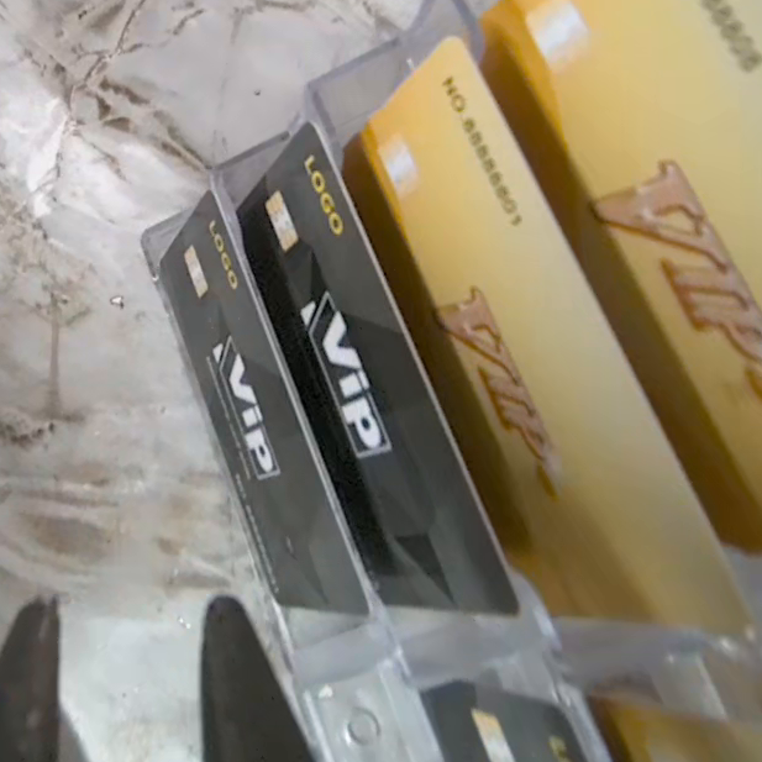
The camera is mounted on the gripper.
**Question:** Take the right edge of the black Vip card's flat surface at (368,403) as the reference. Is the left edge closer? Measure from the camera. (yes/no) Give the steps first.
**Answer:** Normal (right, down, forward): x=-0.76, y=0.31, z=-0.57
Result: no

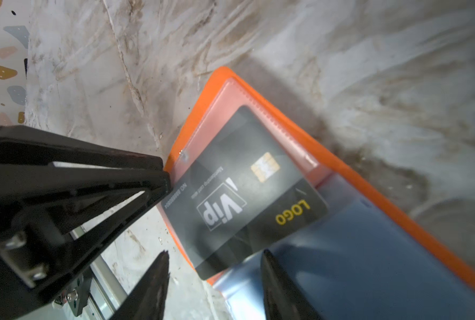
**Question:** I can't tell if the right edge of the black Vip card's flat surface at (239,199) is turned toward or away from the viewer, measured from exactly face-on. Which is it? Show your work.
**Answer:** Normal (right, down, forward): x=-0.46, y=0.12, z=-0.88
Result: toward

